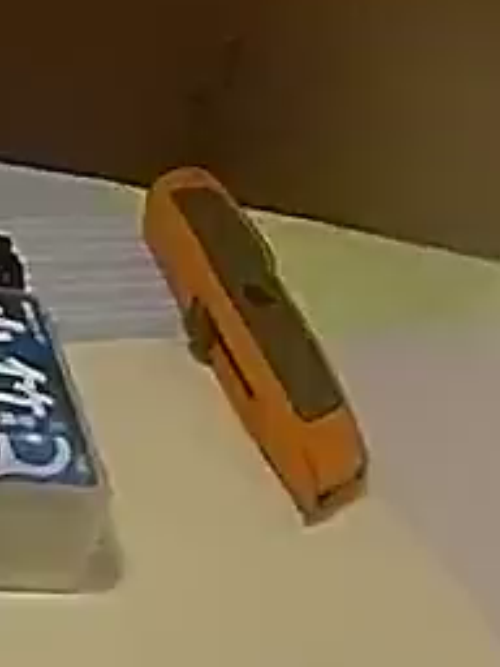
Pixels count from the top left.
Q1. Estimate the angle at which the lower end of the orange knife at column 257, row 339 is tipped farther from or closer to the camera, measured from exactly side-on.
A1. closer by 44 deg

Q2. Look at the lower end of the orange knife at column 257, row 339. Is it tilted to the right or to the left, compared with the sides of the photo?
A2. right

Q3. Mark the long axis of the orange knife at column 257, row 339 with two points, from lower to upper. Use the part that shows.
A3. column 344, row 509 and column 165, row 171

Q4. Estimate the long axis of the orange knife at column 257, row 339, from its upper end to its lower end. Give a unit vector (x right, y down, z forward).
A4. x=0.34, y=0.64, z=-0.69

